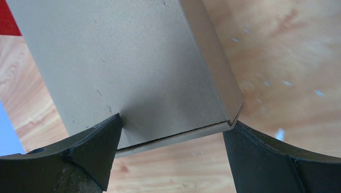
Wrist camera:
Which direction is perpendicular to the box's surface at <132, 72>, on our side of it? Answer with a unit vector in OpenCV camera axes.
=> (-0.45, 0.18, -0.87)
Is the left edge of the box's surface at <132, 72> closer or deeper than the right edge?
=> deeper
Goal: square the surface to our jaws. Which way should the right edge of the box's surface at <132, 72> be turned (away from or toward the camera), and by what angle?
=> turn it 26° away from the camera
